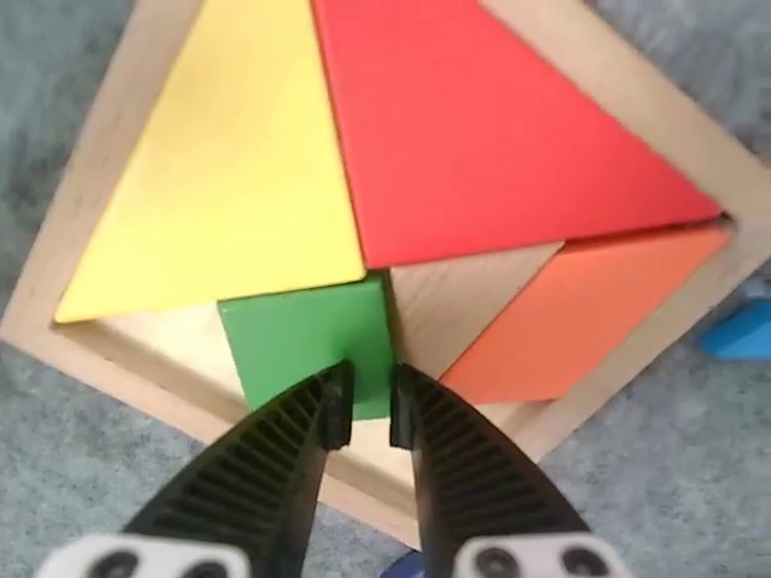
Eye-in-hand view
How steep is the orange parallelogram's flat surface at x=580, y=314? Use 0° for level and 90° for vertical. 4°
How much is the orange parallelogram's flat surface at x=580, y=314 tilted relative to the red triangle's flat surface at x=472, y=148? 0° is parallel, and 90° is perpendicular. 1°
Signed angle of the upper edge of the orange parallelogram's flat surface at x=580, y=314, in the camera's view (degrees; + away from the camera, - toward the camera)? -31
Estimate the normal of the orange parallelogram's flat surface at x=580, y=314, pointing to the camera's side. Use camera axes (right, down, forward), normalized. x=-0.08, y=0.46, z=-0.88
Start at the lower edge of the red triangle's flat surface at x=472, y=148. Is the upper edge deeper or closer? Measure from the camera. closer
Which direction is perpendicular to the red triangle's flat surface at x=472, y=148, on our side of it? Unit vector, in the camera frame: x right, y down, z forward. x=-0.08, y=0.45, z=-0.89
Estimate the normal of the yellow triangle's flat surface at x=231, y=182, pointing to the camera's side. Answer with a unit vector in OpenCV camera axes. x=-0.04, y=0.44, z=-0.90
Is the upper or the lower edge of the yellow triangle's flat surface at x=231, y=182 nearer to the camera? the upper edge
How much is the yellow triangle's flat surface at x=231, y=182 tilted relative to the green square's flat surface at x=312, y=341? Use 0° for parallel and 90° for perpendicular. 2°
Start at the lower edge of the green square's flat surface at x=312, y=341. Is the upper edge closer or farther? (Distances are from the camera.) closer
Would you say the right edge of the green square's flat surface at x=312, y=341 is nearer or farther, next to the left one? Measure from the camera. nearer
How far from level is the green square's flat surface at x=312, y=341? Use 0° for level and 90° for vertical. 4°
